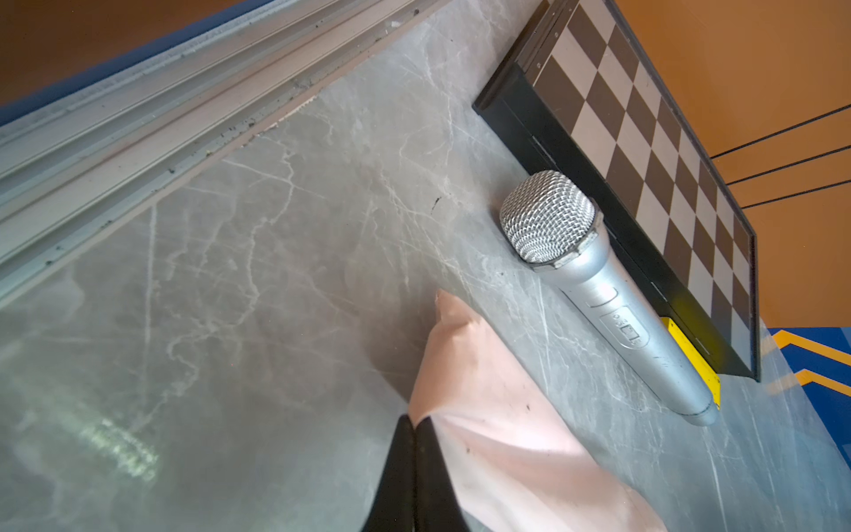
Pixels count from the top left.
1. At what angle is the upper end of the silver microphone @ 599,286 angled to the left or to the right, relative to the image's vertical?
Left by 37 degrees
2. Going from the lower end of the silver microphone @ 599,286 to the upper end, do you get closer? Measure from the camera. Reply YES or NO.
YES
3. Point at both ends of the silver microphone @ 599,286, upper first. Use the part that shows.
521,183 and 706,426
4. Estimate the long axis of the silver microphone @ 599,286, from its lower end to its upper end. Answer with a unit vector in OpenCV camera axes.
(-0.69, -0.61, -0.38)
